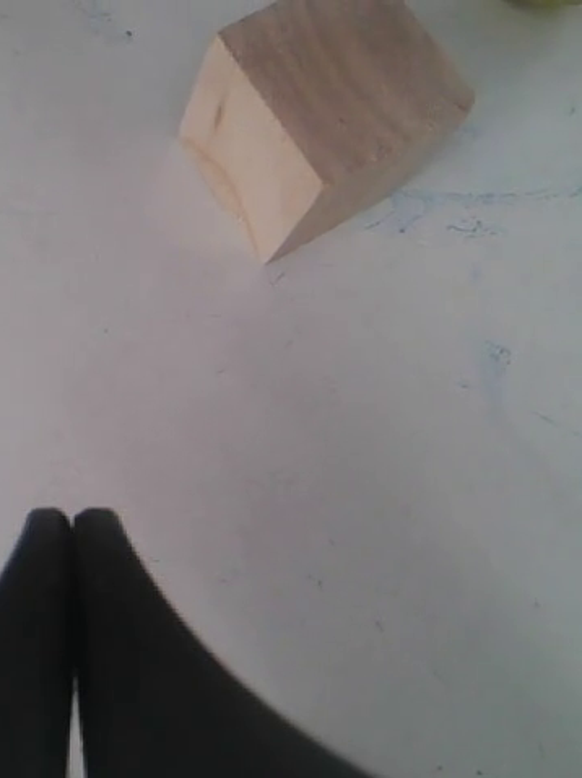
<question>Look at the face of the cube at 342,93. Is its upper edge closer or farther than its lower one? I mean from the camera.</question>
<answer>Farther</answer>
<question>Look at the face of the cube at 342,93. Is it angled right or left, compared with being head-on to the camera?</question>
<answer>Right</answer>
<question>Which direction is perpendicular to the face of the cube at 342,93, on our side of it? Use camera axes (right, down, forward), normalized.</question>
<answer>[0.30, -0.22, -0.93]</answer>
